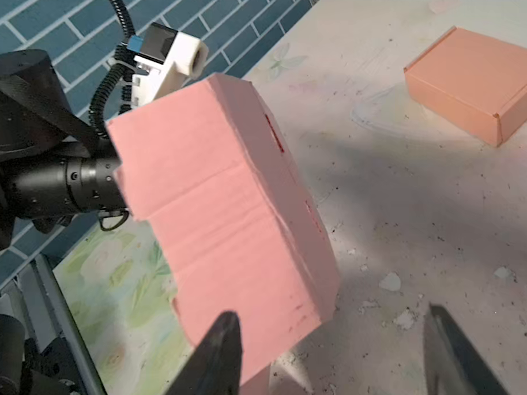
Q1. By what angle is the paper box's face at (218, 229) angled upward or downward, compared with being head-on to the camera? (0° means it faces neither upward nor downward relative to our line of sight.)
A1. down by 3°

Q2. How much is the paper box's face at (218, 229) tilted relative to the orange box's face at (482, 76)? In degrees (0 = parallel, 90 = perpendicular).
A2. 50°

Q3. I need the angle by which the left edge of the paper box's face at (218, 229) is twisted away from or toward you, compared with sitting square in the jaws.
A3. toward by 12°

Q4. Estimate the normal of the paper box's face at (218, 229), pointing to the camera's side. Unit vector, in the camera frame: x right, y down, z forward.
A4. x=0.06, y=-0.01, z=-1.00

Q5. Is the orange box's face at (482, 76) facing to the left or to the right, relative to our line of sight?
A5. left

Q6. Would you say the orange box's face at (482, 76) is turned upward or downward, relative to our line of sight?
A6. up

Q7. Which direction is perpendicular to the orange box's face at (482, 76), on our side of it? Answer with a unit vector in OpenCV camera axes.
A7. x=-0.48, y=-0.57, z=-0.66

